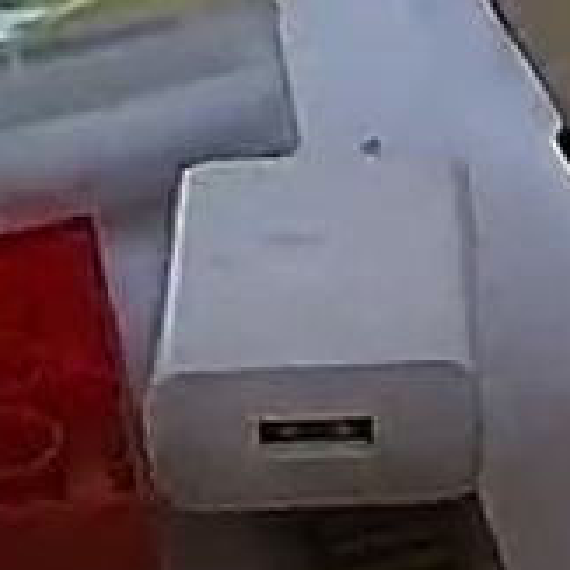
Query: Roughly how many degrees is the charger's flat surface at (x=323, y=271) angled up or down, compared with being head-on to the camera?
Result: Up by 54°
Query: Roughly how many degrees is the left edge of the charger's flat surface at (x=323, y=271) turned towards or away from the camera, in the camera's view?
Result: Away by 4°
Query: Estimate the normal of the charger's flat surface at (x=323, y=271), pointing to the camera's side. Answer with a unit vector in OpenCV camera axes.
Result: [-0.05, -0.81, -0.59]
